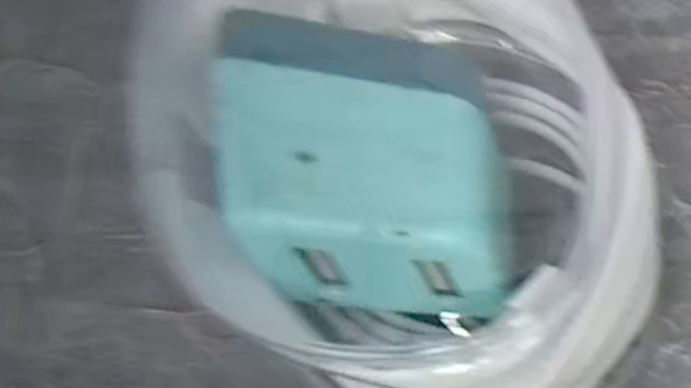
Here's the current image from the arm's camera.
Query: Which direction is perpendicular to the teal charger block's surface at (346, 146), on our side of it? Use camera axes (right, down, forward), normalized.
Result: [-0.29, -0.55, -0.78]
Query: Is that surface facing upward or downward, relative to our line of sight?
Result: Upward
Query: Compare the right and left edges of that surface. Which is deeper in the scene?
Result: The left edge
